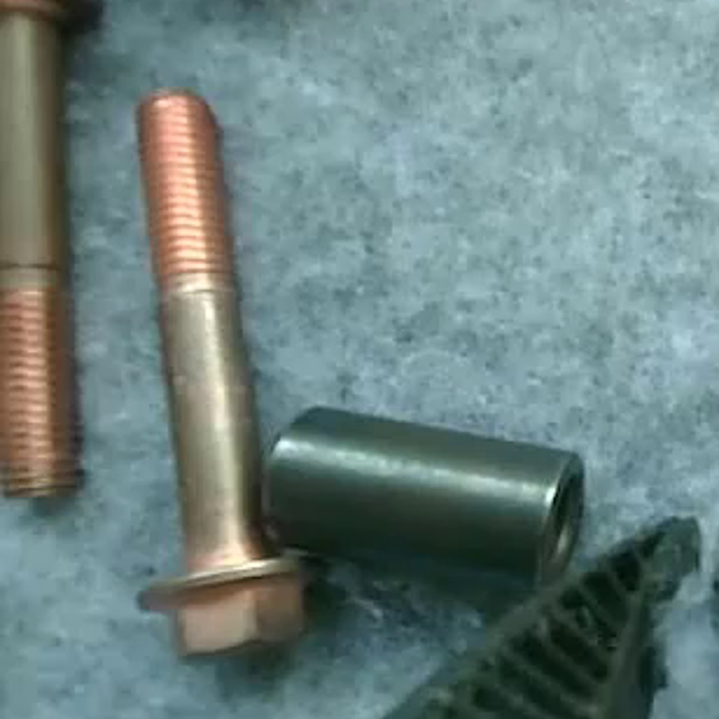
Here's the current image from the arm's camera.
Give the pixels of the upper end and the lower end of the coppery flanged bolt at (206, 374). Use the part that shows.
(177, 92) and (234, 652)
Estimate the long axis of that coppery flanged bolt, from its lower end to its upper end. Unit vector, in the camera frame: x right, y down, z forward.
[-0.12, -0.95, 0.29]
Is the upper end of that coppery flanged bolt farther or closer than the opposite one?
Farther.
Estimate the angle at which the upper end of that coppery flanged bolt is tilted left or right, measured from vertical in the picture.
6 degrees left.
